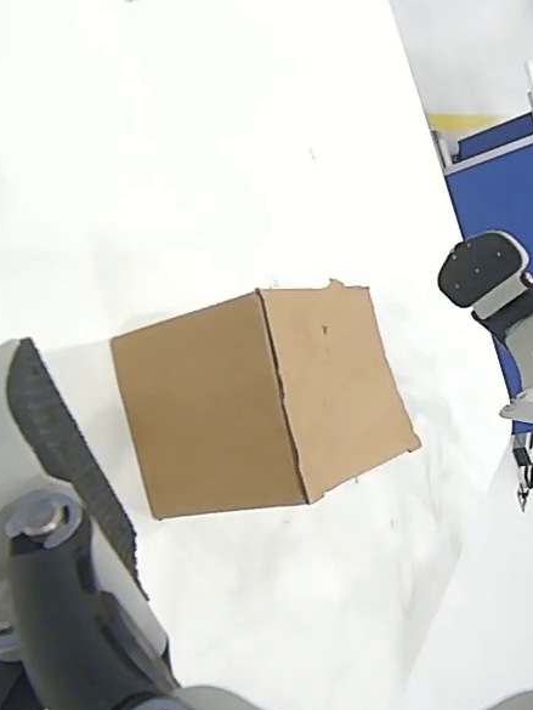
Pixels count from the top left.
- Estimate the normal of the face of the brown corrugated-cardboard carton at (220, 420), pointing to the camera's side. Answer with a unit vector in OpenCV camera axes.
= (-0.56, 0.07, -0.83)
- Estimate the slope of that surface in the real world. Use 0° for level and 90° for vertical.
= 86 degrees
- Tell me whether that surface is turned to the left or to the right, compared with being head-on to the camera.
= left
